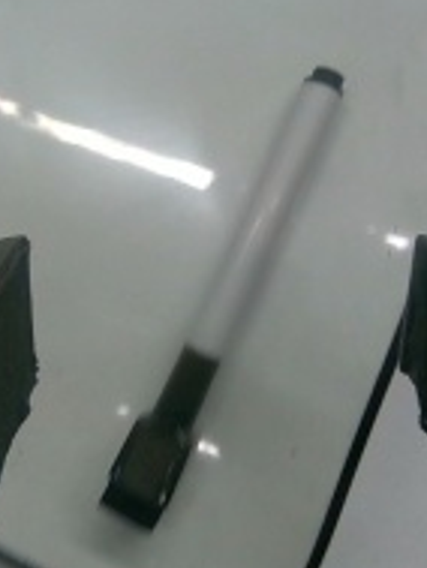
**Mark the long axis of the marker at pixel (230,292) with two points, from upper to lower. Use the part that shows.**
(331,69) and (127,517)

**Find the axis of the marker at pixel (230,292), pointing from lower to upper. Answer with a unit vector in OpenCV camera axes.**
[0.42, -0.91, 0.07]

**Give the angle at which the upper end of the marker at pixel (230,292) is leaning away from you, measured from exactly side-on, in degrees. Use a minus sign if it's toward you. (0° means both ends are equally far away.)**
4

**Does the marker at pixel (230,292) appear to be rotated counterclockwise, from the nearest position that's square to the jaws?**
no

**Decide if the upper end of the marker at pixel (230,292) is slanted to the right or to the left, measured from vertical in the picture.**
to the right

